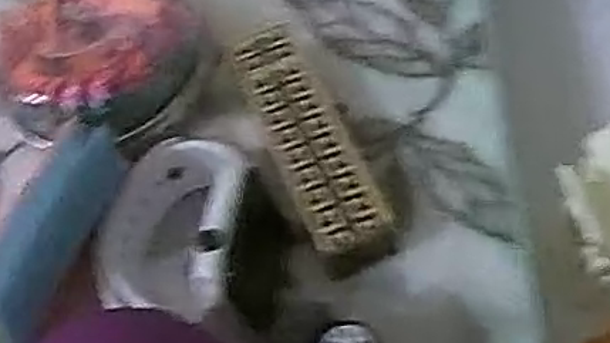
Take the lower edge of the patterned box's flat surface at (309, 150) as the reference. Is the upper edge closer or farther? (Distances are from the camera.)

Farther.

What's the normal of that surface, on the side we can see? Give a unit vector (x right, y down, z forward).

[-0.17, -0.54, -0.82]

